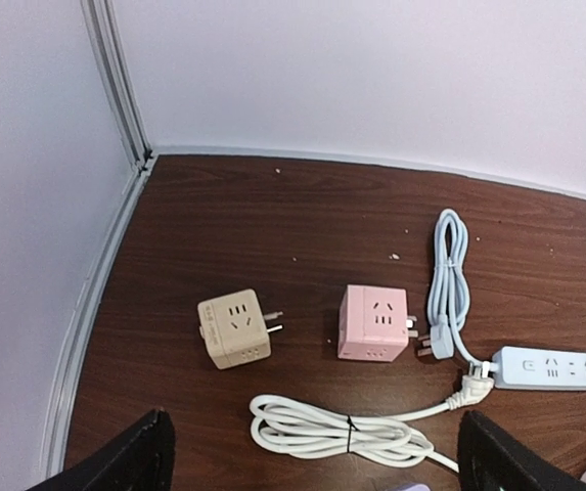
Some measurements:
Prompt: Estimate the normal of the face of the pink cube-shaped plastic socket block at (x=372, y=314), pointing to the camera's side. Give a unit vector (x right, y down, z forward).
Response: [0.02, -0.58, -0.82]

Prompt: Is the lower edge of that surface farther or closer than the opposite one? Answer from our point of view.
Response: Closer.

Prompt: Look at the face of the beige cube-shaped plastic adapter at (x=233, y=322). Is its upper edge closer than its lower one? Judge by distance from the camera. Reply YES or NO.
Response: NO

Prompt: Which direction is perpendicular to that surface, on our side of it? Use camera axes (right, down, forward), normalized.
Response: [0.04, -0.58, -0.82]

